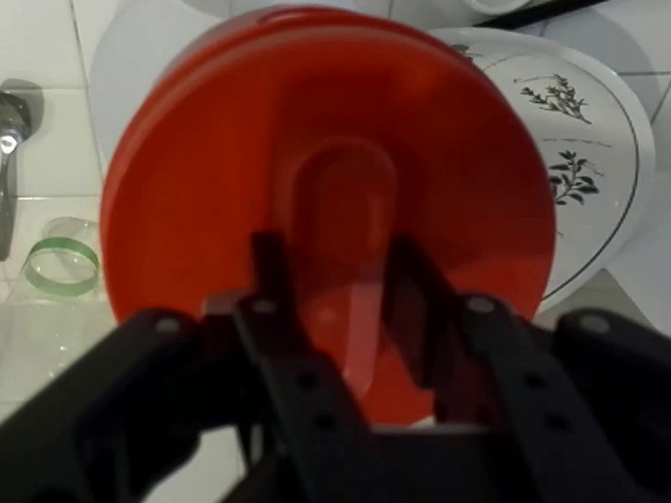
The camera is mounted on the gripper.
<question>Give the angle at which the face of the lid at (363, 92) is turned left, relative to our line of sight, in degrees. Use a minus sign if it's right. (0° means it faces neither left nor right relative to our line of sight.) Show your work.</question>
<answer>Normal (right, down, forward): [0.21, 0.48, -0.85]
Result: -15</answer>
